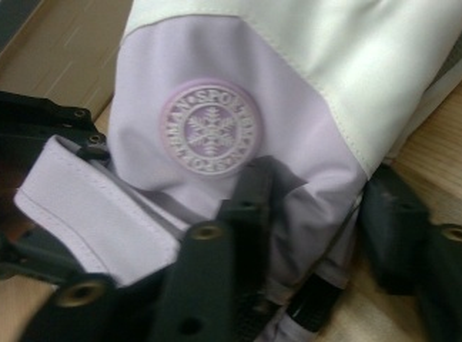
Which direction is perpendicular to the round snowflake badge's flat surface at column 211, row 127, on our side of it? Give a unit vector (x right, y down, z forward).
(-0.05, 0.28, -0.96)
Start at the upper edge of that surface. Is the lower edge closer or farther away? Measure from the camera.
farther away
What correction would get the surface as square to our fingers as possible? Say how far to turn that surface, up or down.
turn it down by 2°
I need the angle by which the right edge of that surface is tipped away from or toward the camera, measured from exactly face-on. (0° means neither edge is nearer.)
toward by 6°
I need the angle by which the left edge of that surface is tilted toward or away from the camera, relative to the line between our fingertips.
toward by 6°
